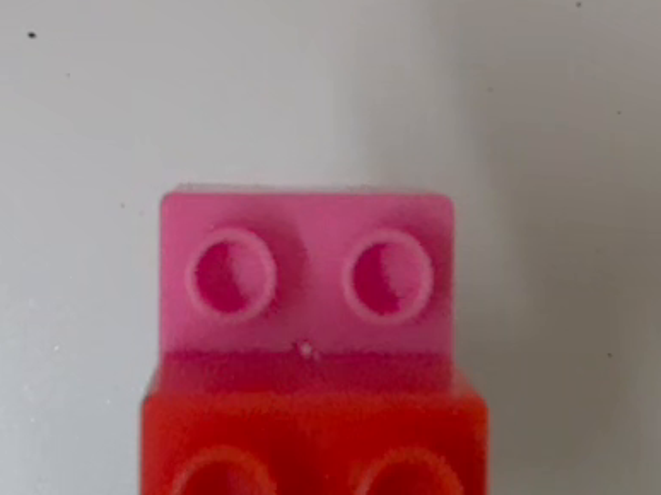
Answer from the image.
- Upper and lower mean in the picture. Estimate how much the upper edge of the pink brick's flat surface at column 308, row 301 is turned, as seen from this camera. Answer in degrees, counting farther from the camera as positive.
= -8
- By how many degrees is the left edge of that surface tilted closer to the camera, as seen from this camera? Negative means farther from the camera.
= 1
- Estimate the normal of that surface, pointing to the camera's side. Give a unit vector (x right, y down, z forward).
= x=0.04, y=0.10, z=-0.99
